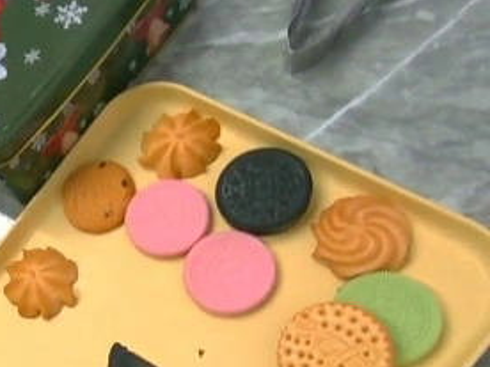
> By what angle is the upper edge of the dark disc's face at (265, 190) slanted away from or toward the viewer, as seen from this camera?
Away by 23 degrees.
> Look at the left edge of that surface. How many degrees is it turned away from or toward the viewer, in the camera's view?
Away by 6 degrees.
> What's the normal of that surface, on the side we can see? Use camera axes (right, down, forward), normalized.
[-0.12, -0.40, -0.91]
